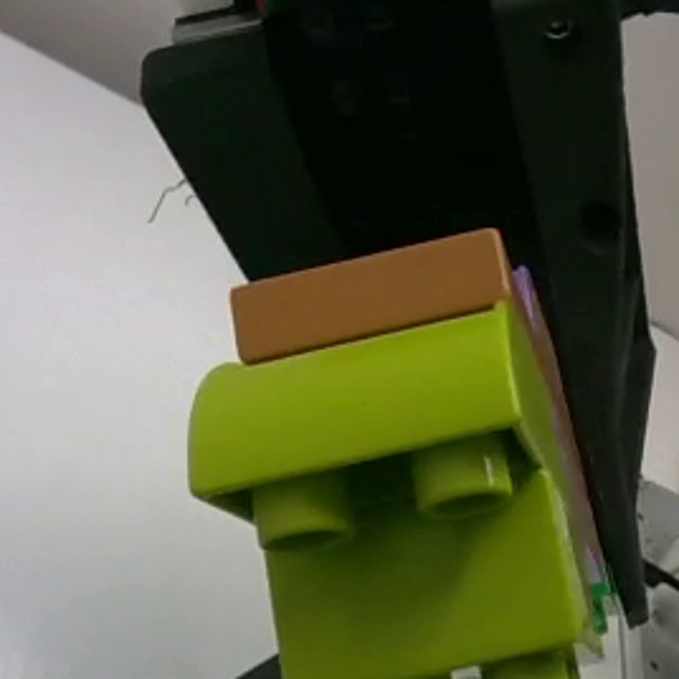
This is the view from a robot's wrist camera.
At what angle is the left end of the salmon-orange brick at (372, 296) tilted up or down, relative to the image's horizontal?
Down by 14°
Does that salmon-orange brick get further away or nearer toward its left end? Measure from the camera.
Further away
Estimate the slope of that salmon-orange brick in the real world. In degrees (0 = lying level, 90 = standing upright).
45°
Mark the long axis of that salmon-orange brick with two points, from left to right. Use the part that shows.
(231, 332) and (507, 262)
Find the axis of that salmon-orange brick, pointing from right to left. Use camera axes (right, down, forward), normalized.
(-0.93, 0.26, 0.24)
